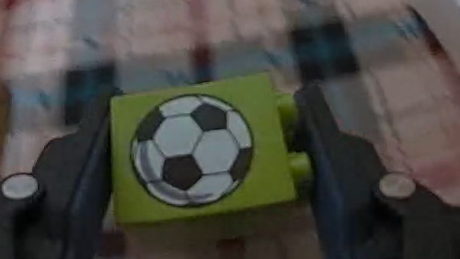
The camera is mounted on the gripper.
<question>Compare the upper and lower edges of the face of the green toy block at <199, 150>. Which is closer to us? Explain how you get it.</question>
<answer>Normal (right, down, forward): x=-0.07, y=-0.39, z=-0.92
Result: the lower edge</answer>
